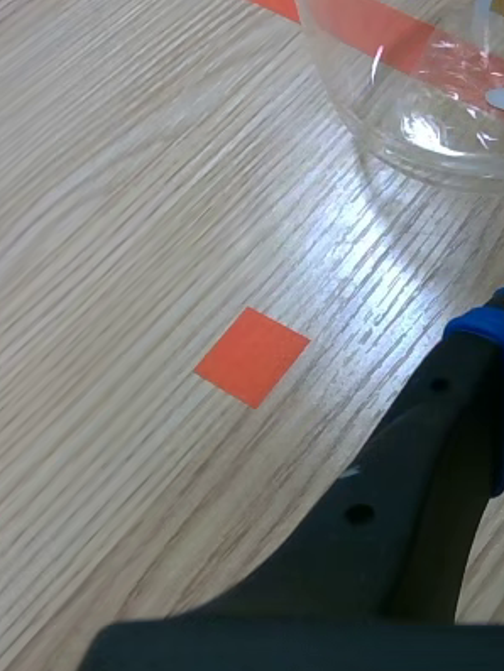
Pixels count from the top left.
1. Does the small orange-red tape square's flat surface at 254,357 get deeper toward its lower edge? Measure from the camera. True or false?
False.
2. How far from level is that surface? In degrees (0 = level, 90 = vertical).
0°.
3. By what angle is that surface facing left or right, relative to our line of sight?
Left by 24°.
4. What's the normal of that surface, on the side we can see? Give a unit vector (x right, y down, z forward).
[-0.38, -0.41, -0.83]
